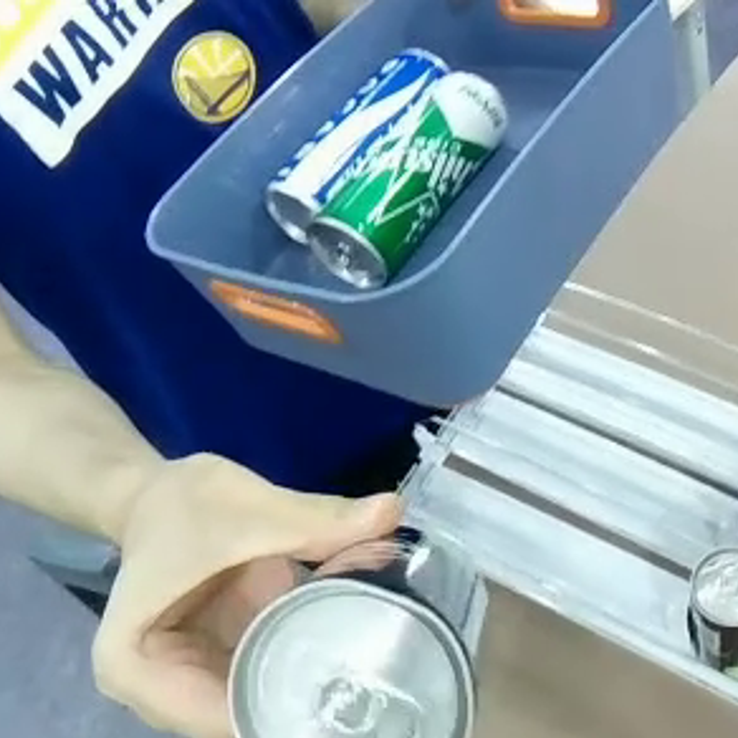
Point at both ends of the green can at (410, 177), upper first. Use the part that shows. (489, 82) and (334, 274)
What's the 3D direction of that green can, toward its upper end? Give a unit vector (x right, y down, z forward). x=0.55, y=-0.80, z=0.24
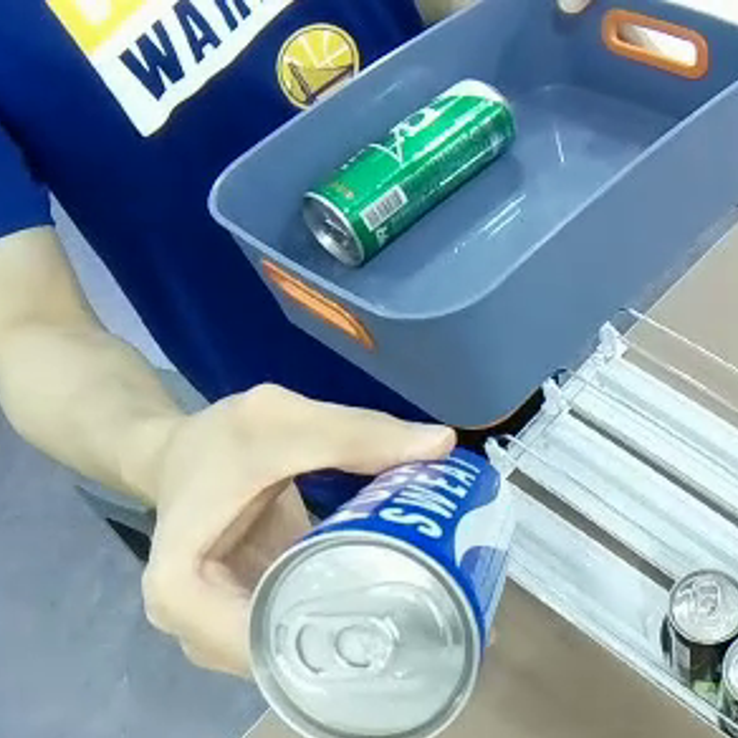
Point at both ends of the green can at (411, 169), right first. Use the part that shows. (506, 101) and (318, 241)
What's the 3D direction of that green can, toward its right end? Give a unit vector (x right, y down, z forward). x=0.72, y=-0.65, z=0.25
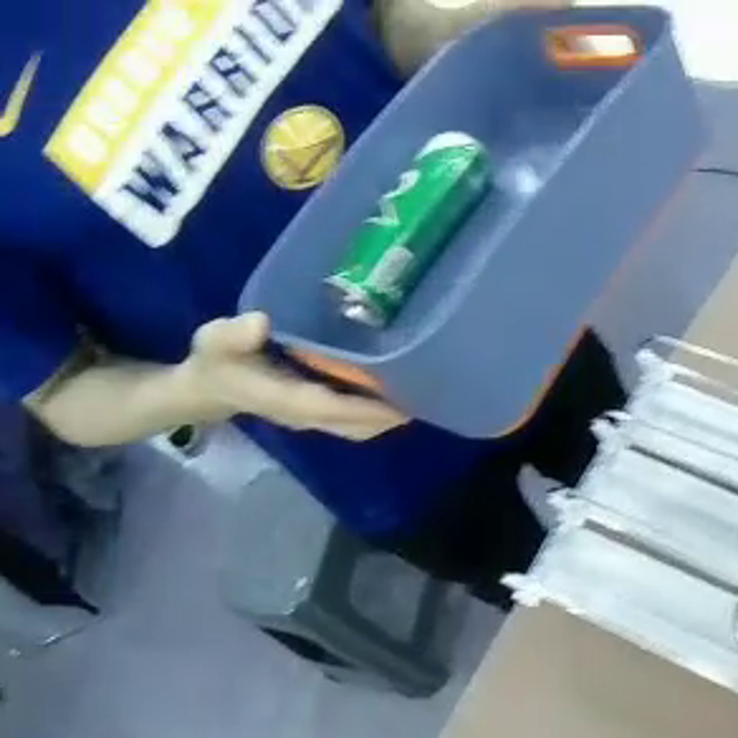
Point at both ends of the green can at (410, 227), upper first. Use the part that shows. (478, 141) and (345, 317)
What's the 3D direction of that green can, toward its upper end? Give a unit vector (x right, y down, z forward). x=0.54, y=-0.82, z=0.18
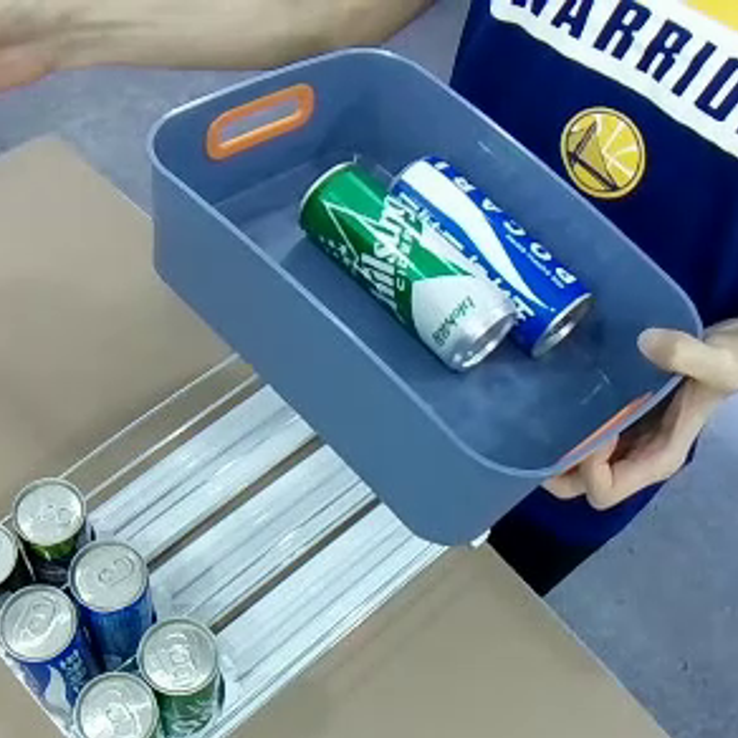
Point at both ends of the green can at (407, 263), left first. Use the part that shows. (313, 184) and (498, 345)
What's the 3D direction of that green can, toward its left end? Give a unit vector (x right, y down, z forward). x=-0.68, y=-0.66, z=0.32
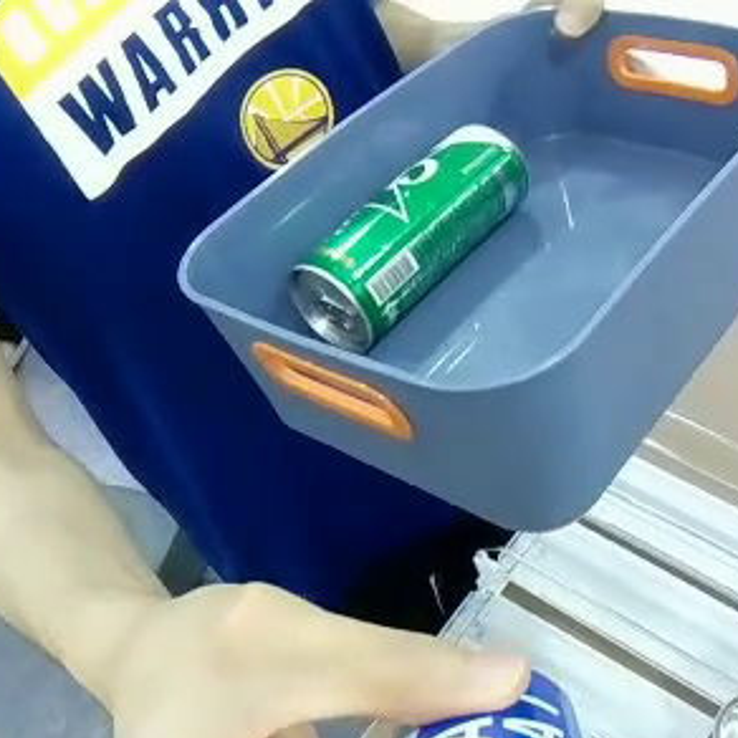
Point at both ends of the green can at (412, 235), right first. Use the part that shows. (512, 143) and (314, 330)
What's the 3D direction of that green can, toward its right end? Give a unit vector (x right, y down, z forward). x=0.63, y=-0.68, z=0.38
